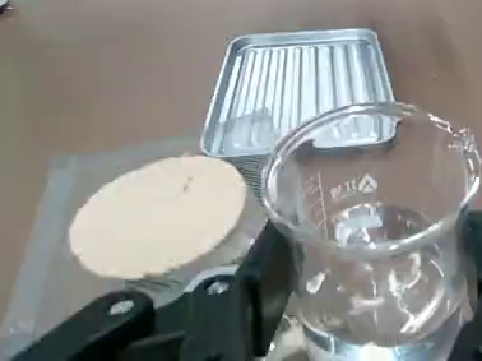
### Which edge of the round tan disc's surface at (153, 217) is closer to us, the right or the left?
the right edge

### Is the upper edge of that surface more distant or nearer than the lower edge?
more distant

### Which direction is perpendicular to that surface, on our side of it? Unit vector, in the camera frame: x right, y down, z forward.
x=-0.18, y=-0.74, z=-0.64

